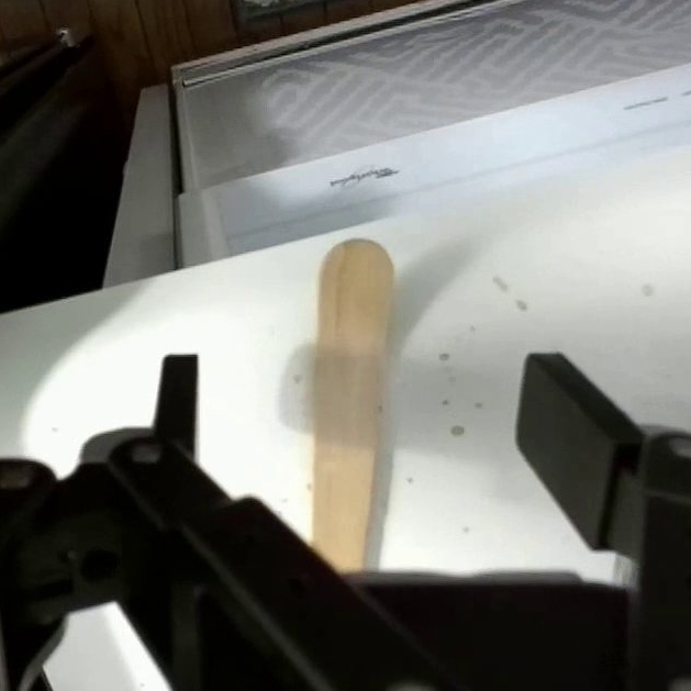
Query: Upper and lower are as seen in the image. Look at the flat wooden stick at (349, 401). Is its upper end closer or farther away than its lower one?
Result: Closer.
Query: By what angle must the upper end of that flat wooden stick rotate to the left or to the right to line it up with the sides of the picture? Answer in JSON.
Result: {"turn": "left", "degrees": 3}
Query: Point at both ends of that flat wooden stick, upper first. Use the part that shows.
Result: (359, 239) and (339, 571)
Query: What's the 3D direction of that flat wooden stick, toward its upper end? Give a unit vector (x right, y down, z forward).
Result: x=0.06, y=-0.92, z=-0.38
